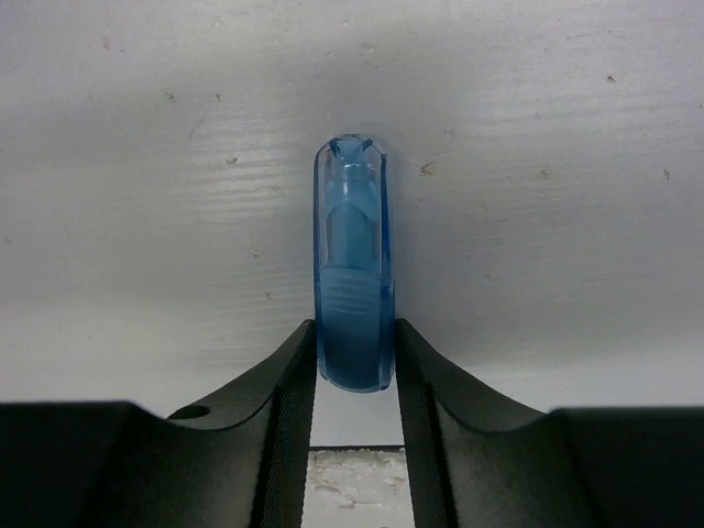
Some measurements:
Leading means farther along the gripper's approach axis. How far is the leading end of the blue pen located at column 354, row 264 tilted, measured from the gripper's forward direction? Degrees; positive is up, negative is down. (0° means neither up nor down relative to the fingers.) 59
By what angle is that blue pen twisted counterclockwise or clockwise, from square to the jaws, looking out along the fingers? counterclockwise by 1 degree
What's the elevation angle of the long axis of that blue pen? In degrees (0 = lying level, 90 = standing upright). 8 degrees
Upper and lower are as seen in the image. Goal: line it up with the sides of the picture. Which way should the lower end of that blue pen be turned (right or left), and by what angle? turn it left by 2 degrees
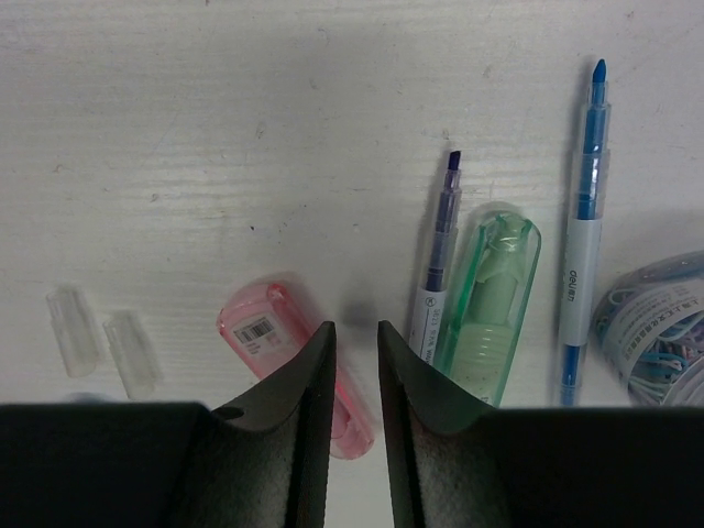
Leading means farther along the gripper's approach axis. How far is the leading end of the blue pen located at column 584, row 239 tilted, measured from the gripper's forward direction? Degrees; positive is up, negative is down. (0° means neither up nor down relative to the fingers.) 64
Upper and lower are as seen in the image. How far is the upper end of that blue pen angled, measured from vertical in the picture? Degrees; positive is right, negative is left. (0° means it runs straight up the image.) 6
